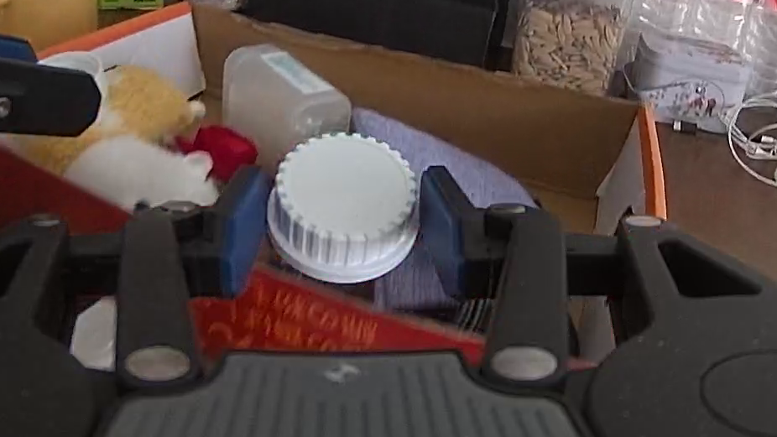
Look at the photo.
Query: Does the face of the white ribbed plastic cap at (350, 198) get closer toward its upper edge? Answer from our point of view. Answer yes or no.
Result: No
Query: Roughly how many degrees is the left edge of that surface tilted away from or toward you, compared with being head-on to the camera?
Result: 4° toward
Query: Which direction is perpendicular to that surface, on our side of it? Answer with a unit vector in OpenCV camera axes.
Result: x=0.09, y=-0.65, z=-0.76
